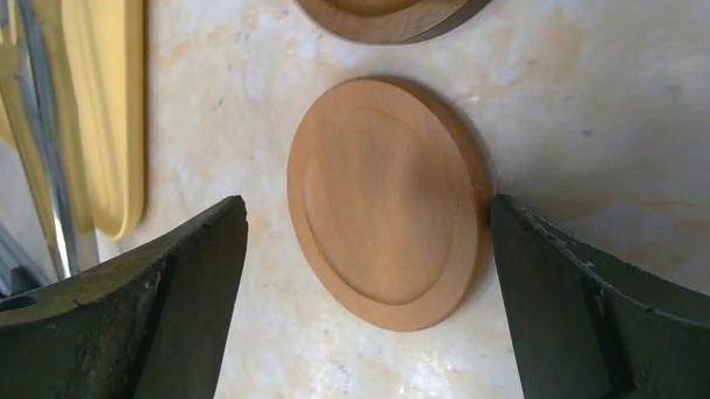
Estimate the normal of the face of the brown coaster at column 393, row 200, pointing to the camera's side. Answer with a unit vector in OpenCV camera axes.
[-0.67, 0.22, -0.71]
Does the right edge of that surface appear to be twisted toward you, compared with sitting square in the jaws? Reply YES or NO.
YES
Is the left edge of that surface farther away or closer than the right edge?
farther away
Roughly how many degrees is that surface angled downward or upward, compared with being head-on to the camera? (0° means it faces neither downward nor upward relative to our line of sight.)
downward by 16°
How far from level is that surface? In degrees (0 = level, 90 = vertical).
1°
